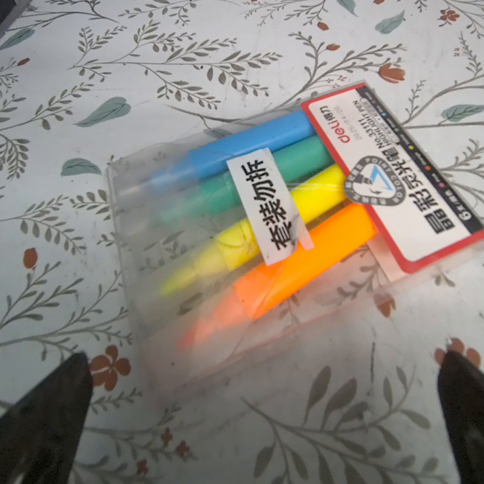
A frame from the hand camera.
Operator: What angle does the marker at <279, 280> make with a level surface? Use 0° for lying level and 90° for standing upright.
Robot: 1 degree.
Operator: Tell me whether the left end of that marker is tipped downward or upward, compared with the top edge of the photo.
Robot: Down.
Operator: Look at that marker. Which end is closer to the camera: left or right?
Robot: Left.
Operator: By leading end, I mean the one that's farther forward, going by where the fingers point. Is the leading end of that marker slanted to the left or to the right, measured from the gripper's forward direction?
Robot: Right.
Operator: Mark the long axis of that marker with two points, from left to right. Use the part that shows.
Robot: <180, 345> and <372, 219>
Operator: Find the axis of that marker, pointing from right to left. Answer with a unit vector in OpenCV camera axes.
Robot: (-0.87, 0.48, -0.10)
